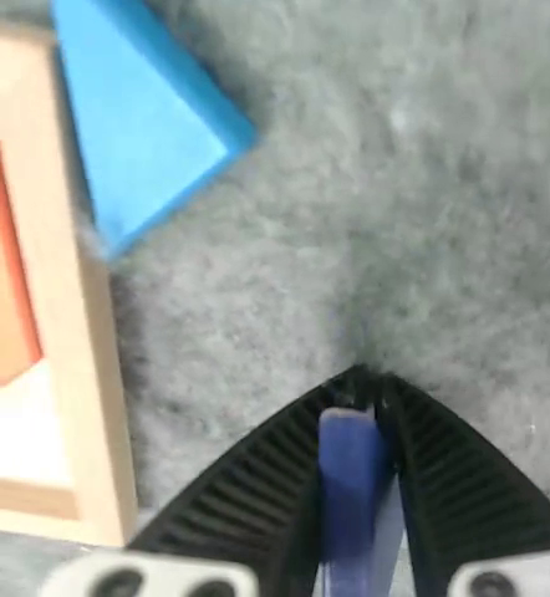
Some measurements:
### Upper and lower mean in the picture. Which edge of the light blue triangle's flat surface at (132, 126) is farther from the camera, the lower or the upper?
Lower

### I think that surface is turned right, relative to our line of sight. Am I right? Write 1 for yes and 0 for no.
0

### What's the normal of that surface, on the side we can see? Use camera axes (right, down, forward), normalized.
(-0.28, 0.57, -0.78)

